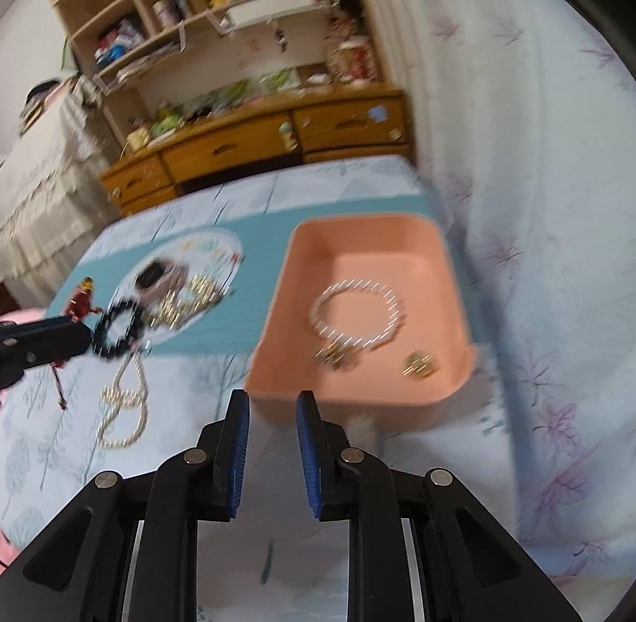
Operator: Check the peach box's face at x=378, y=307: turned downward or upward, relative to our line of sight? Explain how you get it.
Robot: Normal (right, down, forward): (-0.17, -0.64, -0.75)
Result: up
